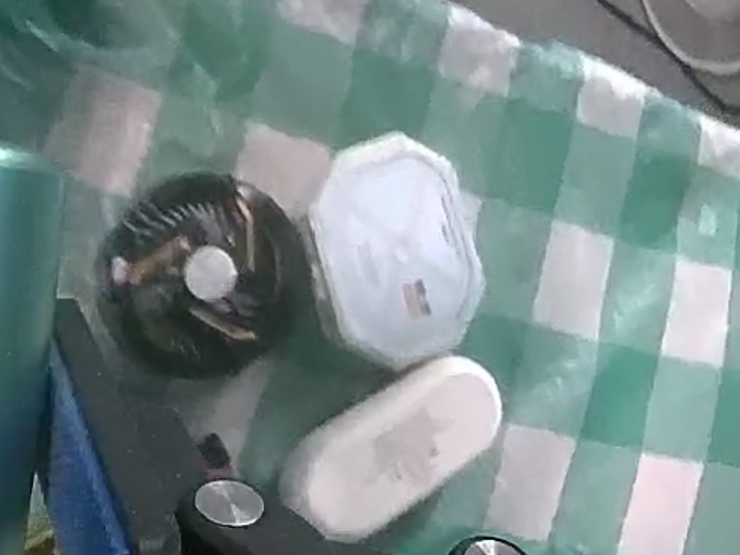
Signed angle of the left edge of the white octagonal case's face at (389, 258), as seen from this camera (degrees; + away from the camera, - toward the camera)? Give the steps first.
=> Normal (right, down, forward): [0.36, -0.05, -0.93]
Result: -22
